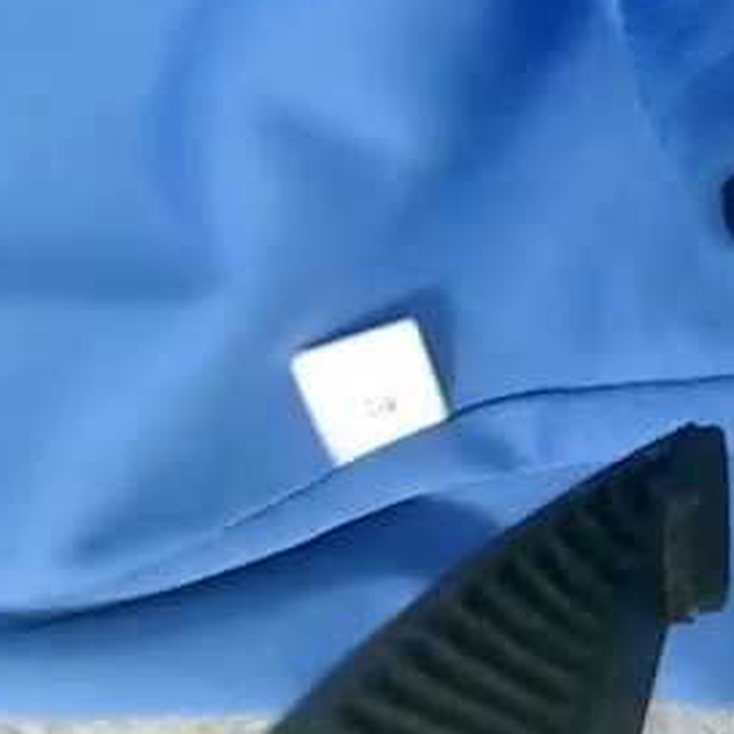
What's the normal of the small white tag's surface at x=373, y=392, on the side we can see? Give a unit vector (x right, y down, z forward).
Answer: [-0.27, 0.45, -0.85]
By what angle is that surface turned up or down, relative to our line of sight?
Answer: 29° down
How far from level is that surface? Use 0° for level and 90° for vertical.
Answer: 4°
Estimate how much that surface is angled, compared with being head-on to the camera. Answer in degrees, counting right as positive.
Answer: -17
